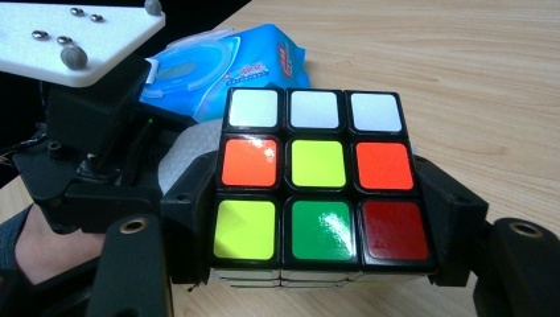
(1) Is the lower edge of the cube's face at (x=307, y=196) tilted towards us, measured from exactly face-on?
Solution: yes
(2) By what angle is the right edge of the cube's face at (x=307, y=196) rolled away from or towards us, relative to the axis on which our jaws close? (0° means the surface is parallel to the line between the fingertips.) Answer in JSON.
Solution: {"direction": "none", "degrees": 0}
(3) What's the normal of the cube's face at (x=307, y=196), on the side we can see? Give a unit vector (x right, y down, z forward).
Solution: [0.01, -0.49, -0.87]
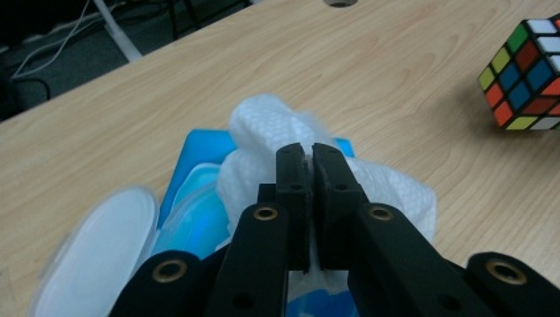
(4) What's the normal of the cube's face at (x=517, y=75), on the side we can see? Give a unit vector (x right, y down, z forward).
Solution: [-1.00, 0.04, -0.03]
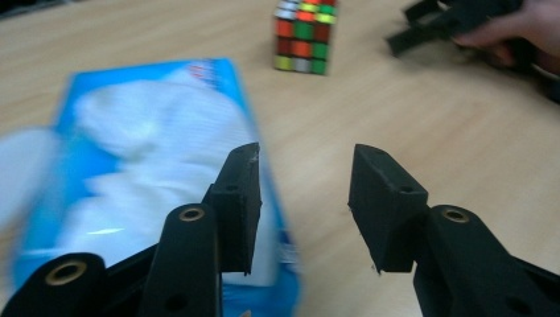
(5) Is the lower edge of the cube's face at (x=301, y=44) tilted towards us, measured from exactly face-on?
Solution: no
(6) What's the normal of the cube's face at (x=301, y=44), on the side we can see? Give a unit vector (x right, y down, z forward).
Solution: [-0.16, 0.72, -0.67]
